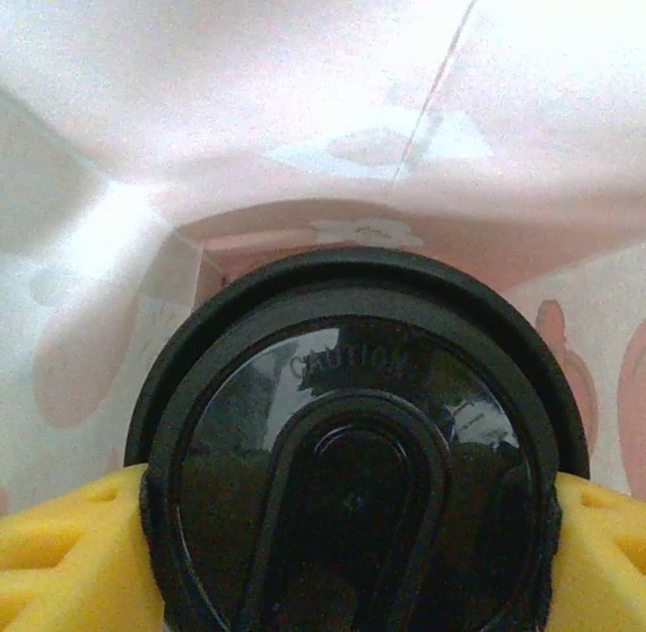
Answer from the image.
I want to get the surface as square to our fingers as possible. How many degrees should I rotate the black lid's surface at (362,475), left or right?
0 deg
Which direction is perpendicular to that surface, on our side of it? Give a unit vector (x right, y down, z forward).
(-0.06, -0.02, -1.00)
